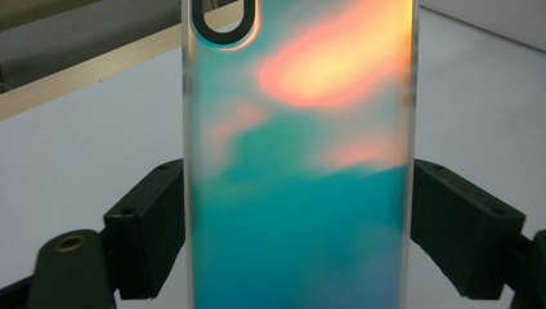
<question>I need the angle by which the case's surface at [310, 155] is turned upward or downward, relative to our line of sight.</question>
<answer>down by 7°</answer>
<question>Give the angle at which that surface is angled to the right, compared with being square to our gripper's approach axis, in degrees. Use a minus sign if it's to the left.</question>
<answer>1</answer>
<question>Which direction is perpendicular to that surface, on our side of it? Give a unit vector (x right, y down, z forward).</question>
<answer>x=0.01, y=0.13, z=-0.99</answer>
